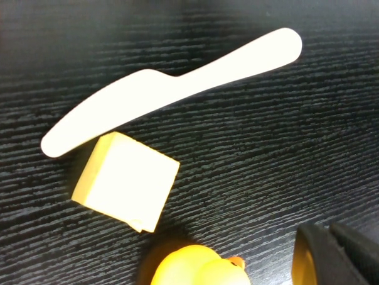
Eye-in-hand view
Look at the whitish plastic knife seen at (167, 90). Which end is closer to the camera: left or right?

the left end

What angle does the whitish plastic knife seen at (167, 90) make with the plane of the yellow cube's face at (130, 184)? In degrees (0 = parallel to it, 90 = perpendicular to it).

0 degrees

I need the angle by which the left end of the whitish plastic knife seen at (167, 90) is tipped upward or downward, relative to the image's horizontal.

downward by 19 degrees

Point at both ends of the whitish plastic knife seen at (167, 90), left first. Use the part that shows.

(35, 135) and (301, 42)

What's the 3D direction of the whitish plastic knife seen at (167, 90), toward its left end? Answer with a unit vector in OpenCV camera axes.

[-0.82, 0.35, -0.45]

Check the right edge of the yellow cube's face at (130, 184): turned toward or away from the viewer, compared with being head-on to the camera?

away from the viewer

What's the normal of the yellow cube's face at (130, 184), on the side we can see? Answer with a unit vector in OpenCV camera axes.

[0.44, -0.10, -0.89]

